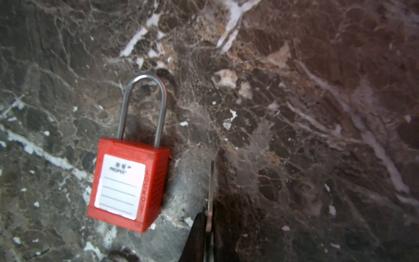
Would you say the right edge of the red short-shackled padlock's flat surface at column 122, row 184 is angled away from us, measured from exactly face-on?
No.
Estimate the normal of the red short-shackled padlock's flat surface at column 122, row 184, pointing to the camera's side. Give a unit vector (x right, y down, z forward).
(-0.11, -0.03, -0.99)
